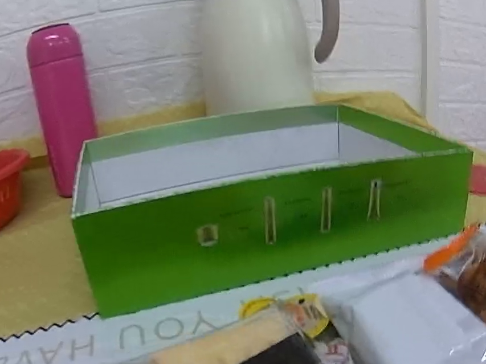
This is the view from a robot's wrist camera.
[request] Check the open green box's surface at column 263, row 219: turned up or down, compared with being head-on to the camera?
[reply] Down
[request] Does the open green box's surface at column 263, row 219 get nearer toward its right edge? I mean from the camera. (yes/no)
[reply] No
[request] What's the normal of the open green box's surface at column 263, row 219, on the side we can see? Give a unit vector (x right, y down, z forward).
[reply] x=0.30, y=0.30, z=-0.91
